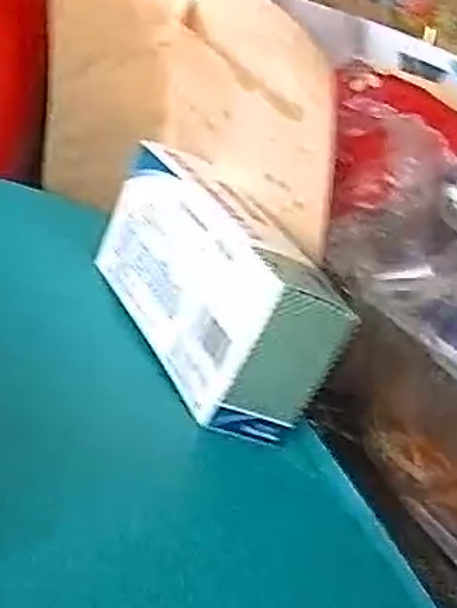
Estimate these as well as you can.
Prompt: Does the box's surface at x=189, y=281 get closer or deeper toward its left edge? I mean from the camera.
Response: deeper

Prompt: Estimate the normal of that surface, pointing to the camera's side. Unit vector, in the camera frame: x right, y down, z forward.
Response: x=-0.78, y=-0.20, z=-0.59

